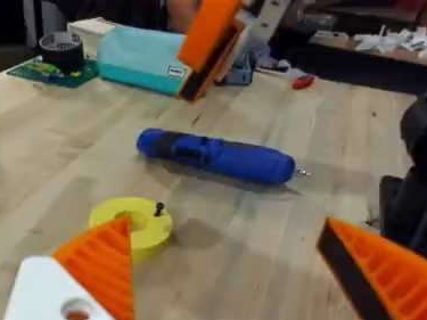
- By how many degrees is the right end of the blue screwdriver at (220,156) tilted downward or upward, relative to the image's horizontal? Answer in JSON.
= {"direction": "down", "degrees": 12}
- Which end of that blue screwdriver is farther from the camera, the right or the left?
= The left end.
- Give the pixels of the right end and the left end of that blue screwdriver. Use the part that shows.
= (308,176) and (138,138)
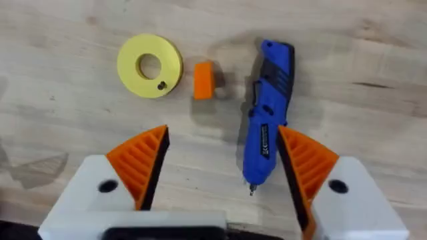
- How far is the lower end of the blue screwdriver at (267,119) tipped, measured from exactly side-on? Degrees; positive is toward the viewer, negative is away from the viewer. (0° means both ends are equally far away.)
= -11
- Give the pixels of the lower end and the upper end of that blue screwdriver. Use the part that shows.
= (251,195) and (283,41)
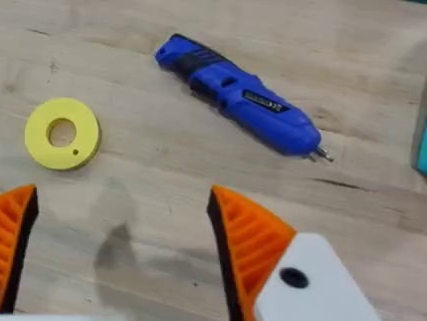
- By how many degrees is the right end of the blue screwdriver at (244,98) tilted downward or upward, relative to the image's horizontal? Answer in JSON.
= {"direction": "down", "degrees": 38}
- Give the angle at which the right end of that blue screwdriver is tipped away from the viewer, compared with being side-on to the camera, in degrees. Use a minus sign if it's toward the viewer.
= -6
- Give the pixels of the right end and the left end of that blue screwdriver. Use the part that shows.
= (328,164) and (166,38)
